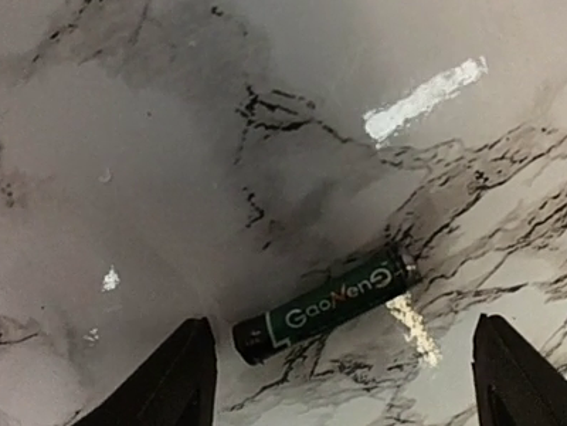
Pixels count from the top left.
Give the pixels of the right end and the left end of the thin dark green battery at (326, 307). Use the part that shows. (412, 261) and (237, 349)
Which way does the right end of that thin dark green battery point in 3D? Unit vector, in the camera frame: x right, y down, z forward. x=0.88, y=-0.46, z=-0.12
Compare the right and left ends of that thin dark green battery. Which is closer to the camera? The right end
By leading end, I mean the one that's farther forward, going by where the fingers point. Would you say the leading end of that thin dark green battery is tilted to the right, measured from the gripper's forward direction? Yep
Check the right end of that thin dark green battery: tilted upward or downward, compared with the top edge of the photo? Upward
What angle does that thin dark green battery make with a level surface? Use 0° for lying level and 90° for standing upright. 1°
